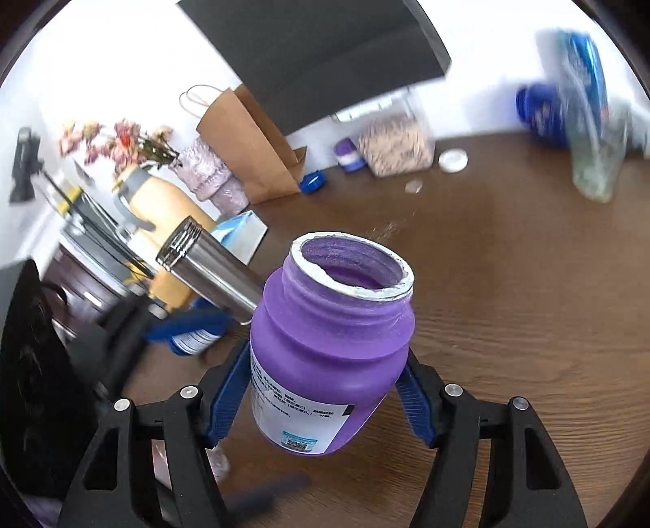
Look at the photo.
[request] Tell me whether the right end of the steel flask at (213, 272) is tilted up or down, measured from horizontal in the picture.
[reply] Down
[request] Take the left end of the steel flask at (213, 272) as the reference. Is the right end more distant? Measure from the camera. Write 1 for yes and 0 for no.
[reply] 1
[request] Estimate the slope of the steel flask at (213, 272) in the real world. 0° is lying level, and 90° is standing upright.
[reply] 89 degrees
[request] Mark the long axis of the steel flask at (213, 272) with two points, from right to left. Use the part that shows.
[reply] (259, 308) and (168, 235)
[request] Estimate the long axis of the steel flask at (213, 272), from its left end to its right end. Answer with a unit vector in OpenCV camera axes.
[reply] (0.54, 0.61, 0.59)
